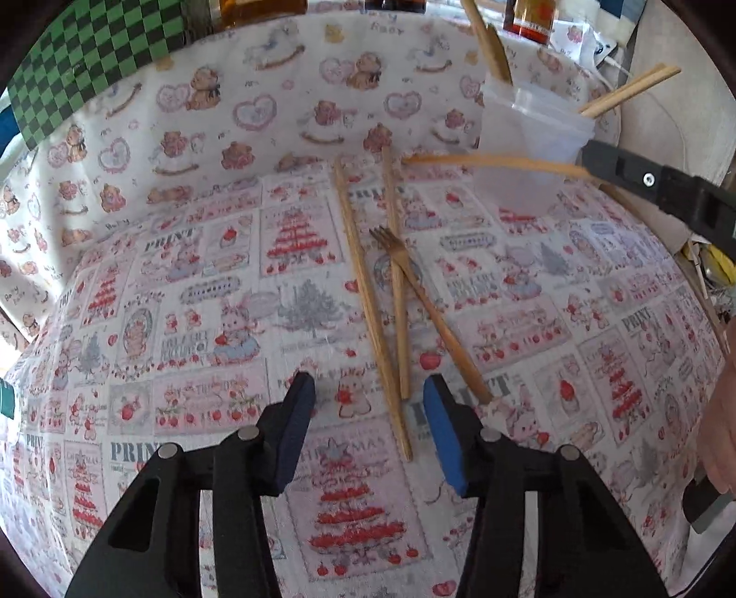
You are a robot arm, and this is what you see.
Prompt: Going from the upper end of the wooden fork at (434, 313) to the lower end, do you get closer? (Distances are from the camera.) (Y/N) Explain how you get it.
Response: Ends: lower (487, 404); upper (377, 225)
Axis, upper to lower (right, down, forward): [0.41, 0.79, -0.45]
Result: Y

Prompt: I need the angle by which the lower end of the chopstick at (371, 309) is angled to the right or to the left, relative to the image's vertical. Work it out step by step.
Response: Ends: lower (408, 461); upper (333, 157)
Result: 14° to the right

